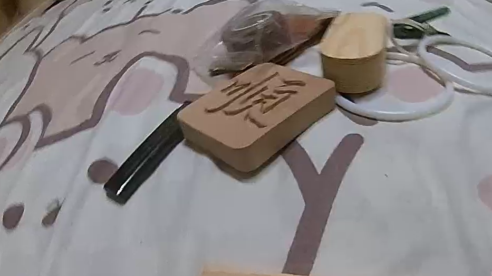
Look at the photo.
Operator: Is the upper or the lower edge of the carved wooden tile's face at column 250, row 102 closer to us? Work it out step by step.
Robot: Normal (right, down, forward): (-0.21, -0.78, -0.59)
Result: the lower edge
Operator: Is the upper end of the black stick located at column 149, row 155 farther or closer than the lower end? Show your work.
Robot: Ends: upper column 190, row 112; lower column 111, row 201
Axis, lower to upper (right, down, forward): (0.54, -0.64, 0.55)
Result: farther
